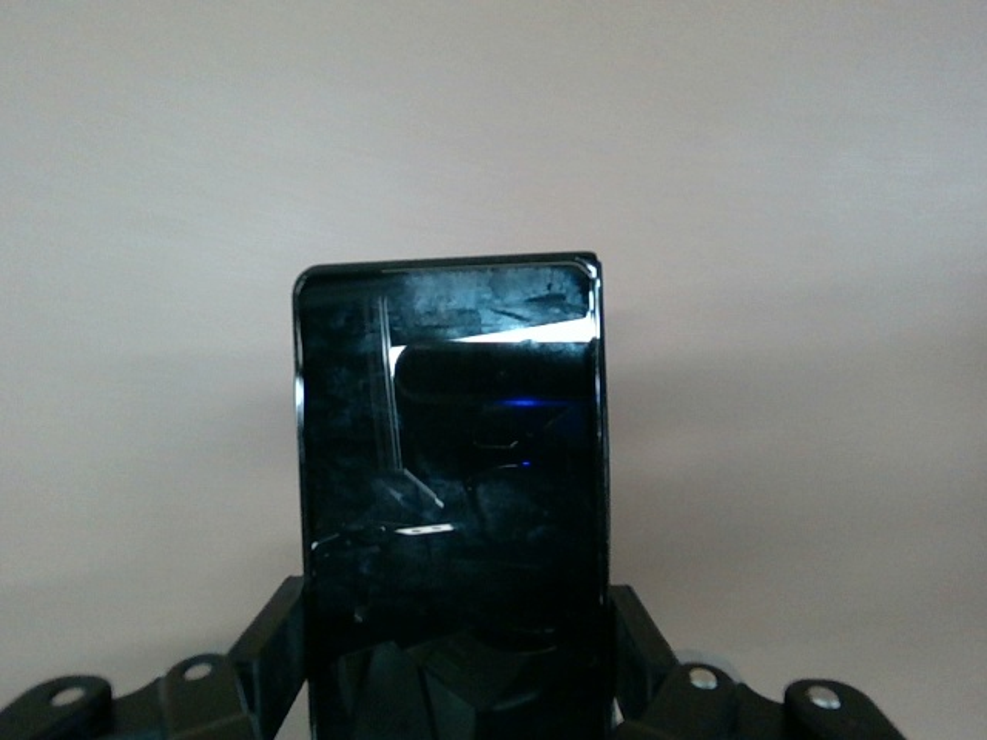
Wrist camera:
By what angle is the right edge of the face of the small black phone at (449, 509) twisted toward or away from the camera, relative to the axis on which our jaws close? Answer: 1° toward
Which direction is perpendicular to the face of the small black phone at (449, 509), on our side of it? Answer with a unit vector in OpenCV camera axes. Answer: [-0.02, 0.04, -1.00]
